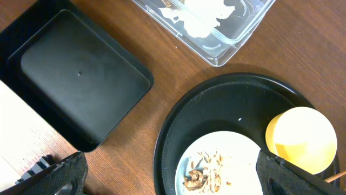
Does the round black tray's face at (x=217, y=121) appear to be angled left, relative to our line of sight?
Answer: no
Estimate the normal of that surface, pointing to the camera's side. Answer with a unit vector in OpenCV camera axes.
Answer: (0.07, -0.11, -0.99)
